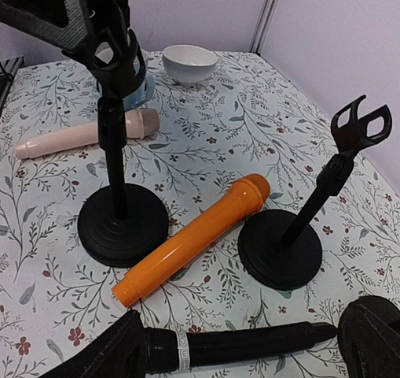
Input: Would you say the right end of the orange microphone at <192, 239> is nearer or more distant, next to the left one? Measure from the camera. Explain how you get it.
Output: Ends: right <265, 179>; left <118, 299>
Axis, left to right (right, down, forward): x=0.72, y=-0.50, z=0.48
Result: More distant.
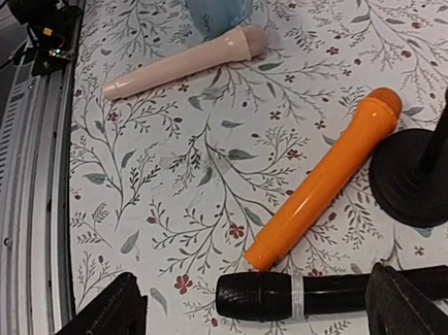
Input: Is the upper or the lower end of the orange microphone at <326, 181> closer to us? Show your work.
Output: Ends: lower <254, 266>; upper <393, 91>
Axis, upper to lower (right, down, forward): x=-0.68, y=0.71, z=-0.19
Result: Lower.
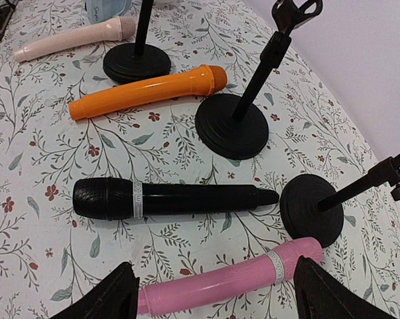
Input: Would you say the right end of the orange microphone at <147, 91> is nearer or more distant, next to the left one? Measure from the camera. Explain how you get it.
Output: Ends: right <226, 76>; left <69, 113>
Axis, left to right (right, down, forward): x=0.90, y=-0.29, z=0.32
Result: More distant.
